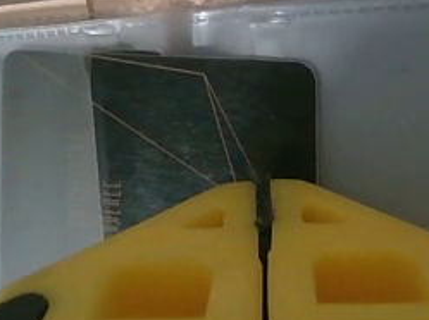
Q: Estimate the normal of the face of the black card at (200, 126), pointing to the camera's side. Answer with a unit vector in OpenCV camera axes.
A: [-0.41, 0.18, -0.89]
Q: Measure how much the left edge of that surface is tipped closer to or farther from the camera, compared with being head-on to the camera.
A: 26 degrees farther
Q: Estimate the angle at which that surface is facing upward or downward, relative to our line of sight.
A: 9 degrees down
